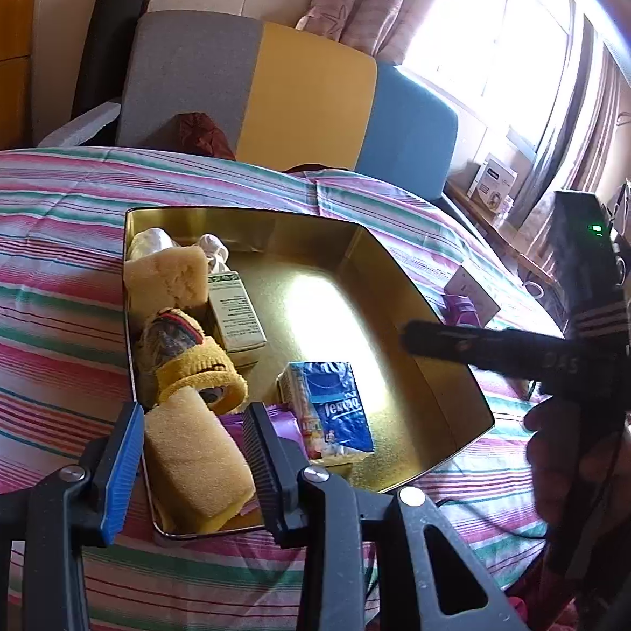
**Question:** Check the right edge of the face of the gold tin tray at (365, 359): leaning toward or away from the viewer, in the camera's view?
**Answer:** Away.

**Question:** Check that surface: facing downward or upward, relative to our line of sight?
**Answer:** Up.

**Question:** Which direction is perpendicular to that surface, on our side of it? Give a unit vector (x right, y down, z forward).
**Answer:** [0.38, -0.67, -0.63]

